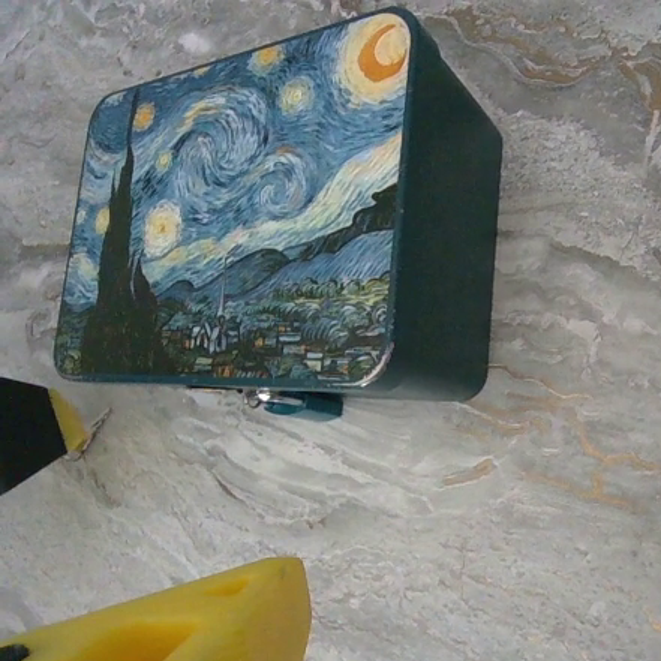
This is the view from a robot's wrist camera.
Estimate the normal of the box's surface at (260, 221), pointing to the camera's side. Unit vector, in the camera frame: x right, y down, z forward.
x=-0.63, y=-0.18, z=-0.76

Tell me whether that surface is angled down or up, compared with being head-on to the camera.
Up

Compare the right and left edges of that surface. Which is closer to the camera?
Right

